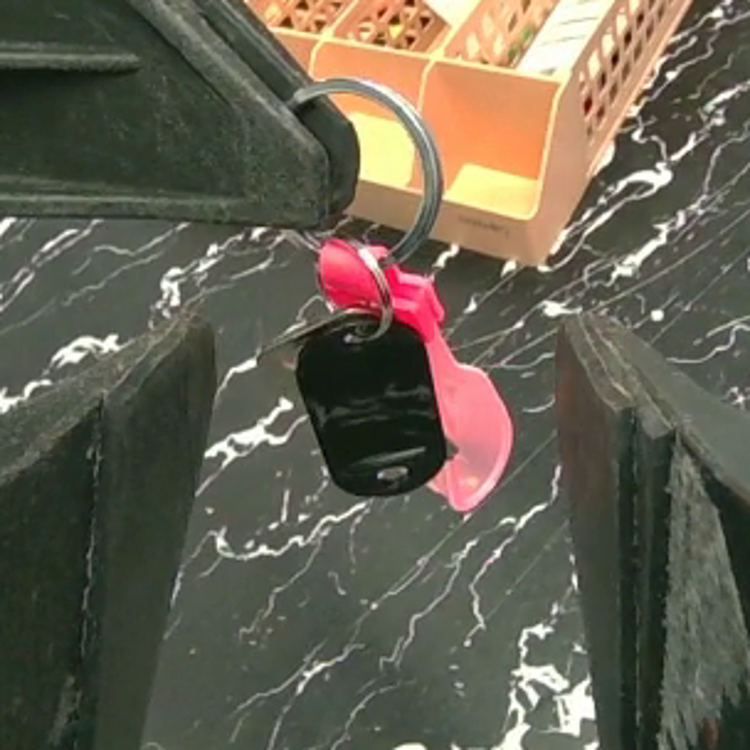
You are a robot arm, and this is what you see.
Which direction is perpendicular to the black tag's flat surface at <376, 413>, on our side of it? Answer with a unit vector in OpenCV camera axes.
(-0.05, 0.48, -0.87)

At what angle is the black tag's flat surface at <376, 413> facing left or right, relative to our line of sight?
3° left

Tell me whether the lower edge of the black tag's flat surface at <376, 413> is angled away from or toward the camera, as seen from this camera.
Away

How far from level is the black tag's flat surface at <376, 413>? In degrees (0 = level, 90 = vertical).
63°

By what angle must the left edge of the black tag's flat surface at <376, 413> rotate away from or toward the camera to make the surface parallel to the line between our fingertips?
Turn it 1° toward the camera

